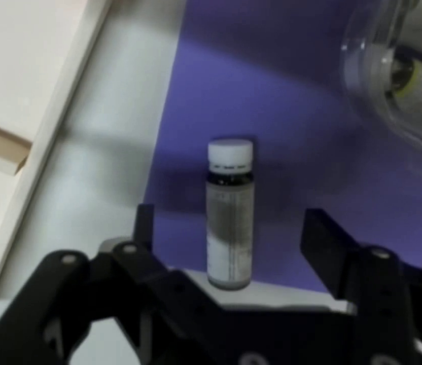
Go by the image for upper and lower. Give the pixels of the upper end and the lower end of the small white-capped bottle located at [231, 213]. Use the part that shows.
[233, 139] and [228, 289]
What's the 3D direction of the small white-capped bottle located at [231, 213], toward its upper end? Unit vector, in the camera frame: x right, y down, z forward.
[0.01, -0.97, -0.24]
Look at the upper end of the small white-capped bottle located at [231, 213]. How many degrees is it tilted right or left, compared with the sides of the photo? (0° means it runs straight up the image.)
right by 2 deg
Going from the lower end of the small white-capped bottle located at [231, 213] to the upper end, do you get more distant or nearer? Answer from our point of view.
nearer
